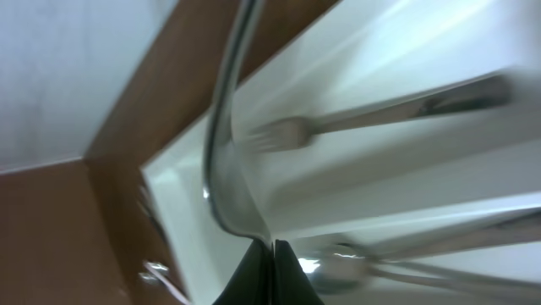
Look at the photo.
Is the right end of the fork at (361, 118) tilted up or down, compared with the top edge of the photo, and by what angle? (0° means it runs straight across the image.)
up by 12 deg
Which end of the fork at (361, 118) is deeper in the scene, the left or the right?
left
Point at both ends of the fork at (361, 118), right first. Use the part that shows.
(511, 86) and (250, 142)
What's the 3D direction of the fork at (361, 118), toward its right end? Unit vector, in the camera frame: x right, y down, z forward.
[0.72, -0.12, -0.69]
